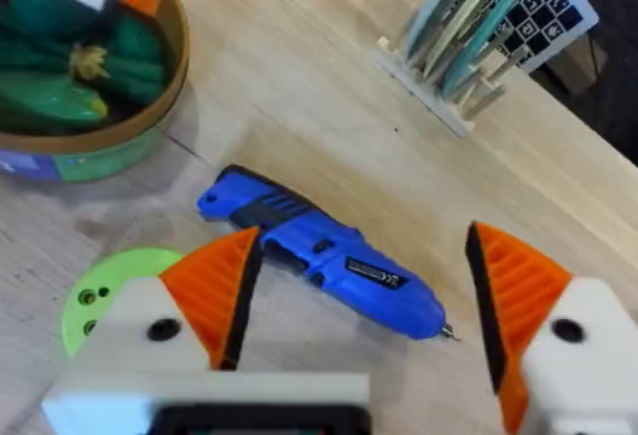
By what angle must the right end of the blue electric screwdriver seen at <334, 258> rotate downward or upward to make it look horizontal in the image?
turn it 34 degrees up
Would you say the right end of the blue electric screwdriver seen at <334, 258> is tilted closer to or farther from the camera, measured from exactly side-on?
farther
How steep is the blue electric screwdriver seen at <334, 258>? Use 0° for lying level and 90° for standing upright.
3 degrees
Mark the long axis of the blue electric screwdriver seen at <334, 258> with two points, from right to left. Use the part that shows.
<455, 341> and <215, 177>
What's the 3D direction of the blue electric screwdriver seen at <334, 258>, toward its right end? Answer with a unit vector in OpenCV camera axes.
(0.82, 0.57, 0.08)
